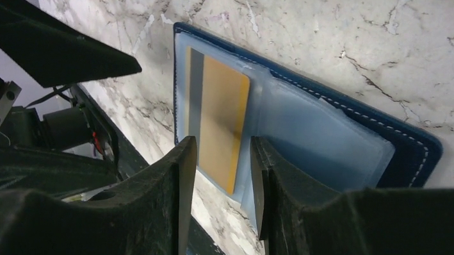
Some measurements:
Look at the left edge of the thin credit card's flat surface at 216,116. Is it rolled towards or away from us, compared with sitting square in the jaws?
away
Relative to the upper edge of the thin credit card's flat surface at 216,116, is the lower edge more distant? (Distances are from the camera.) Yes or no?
yes
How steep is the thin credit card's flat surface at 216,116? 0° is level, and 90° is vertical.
2°
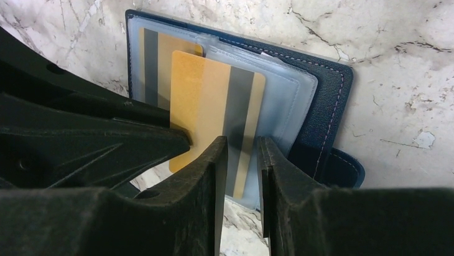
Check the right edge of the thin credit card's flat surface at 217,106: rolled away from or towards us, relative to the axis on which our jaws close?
towards
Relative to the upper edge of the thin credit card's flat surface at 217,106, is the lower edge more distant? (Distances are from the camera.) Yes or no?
yes
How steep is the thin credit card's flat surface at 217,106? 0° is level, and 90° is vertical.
12°
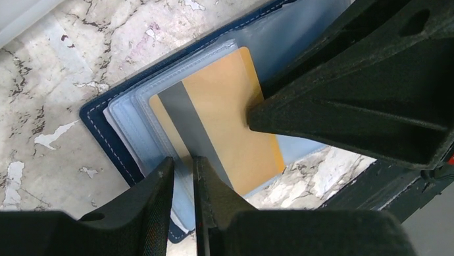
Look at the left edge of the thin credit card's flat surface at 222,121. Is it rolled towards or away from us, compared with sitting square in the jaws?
towards
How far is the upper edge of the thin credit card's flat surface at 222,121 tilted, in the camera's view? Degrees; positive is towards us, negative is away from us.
23
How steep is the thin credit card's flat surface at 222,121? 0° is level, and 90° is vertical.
4°
